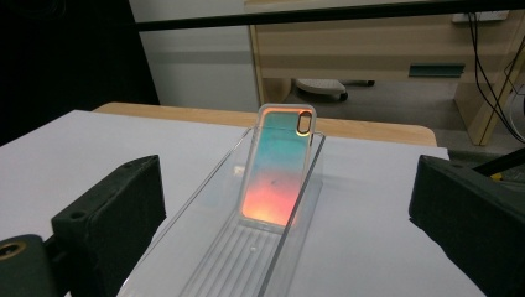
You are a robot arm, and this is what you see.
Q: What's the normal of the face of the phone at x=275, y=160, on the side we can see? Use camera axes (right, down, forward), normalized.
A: x=-0.31, y=-0.30, z=-0.90
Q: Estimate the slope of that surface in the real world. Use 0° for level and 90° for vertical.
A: 40 deg.
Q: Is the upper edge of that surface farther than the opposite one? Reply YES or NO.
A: YES
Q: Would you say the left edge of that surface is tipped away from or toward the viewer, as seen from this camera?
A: Away.
